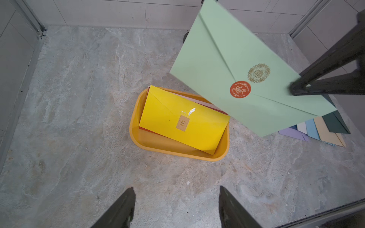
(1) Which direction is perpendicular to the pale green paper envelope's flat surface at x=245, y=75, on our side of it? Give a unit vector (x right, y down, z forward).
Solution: (-0.25, 0.67, -0.70)
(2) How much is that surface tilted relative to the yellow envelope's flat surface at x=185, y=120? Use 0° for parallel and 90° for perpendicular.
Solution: 35°
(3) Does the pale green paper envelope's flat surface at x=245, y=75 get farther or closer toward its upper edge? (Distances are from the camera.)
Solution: closer
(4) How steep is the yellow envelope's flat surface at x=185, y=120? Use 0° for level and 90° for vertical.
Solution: 39°
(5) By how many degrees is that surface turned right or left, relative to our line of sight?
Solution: 0°
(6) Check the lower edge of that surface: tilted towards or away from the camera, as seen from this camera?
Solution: away from the camera
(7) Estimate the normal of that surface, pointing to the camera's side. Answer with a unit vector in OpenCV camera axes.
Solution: (-0.02, 0.20, -0.98)
